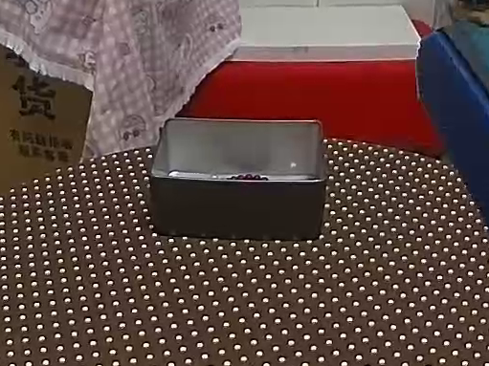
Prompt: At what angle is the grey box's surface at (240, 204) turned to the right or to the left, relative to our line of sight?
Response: left by 4°

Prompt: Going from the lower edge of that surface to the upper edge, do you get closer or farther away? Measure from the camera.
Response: closer

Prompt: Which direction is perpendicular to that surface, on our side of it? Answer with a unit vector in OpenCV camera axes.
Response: (-0.04, 0.62, -0.78)

